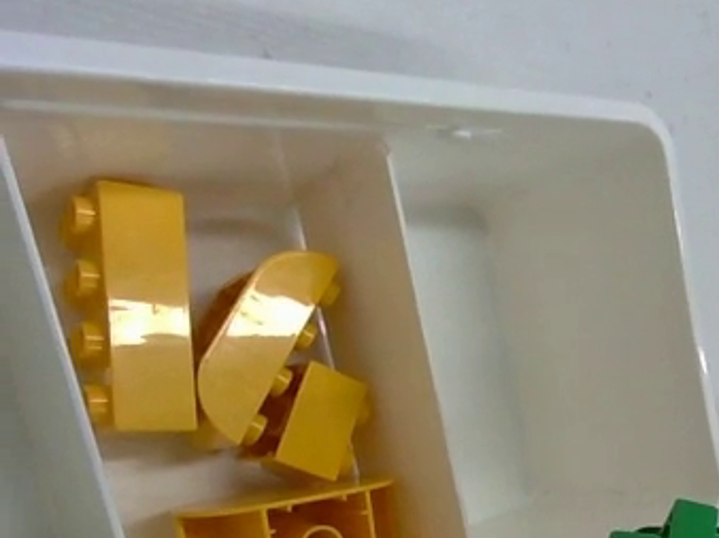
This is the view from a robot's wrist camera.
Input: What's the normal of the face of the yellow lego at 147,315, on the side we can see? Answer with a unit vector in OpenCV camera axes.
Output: [0.42, -0.21, -0.88]
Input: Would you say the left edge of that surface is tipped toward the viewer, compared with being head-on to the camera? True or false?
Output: True
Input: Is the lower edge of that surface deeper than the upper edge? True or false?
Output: False
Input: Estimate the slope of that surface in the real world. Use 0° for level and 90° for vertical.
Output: 1 degree
